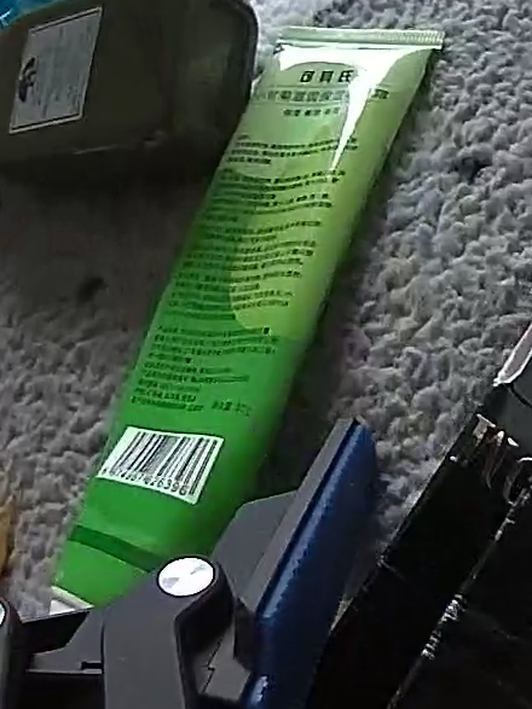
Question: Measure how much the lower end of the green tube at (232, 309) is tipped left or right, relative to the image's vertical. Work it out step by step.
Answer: Ends: lower (108, 624); upper (393, 7)
Result: 25° left.

